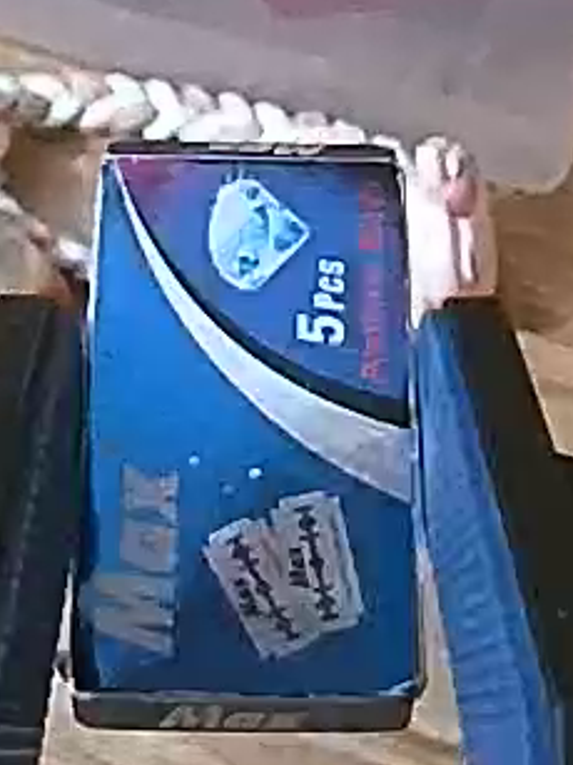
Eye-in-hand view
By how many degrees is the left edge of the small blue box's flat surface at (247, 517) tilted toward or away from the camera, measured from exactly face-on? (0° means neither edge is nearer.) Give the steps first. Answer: Normal (right, down, forward): x=0.00, y=-0.28, z=-0.96
Result: 2° away
